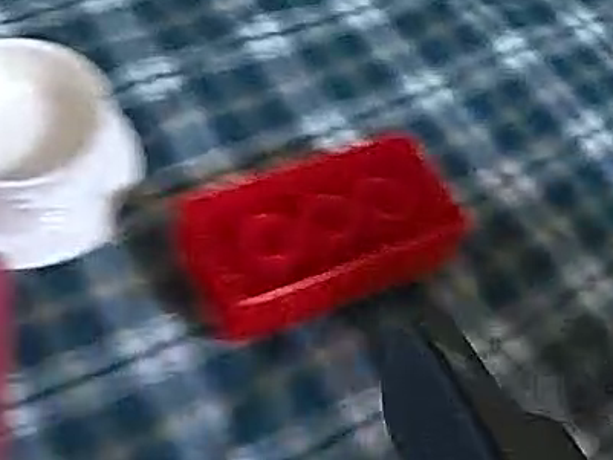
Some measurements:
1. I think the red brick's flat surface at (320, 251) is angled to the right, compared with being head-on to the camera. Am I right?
Yes.
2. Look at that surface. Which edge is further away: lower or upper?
Upper.
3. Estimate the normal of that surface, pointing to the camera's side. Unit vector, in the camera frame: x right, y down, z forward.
x=0.23, y=-0.49, z=-0.84
